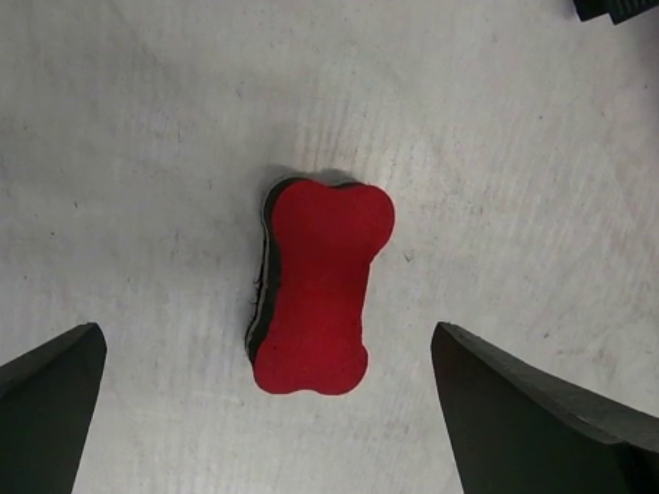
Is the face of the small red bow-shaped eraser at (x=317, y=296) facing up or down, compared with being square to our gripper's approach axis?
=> Up
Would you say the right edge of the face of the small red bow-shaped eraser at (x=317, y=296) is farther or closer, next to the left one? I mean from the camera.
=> Farther
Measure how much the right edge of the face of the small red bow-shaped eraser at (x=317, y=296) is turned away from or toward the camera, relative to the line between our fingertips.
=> 10 degrees away from the camera
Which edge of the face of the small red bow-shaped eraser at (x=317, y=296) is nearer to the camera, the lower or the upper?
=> The upper edge
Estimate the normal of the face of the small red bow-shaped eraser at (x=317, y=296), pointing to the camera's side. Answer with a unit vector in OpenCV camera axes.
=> x=0.27, y=0.27, z=-0.93
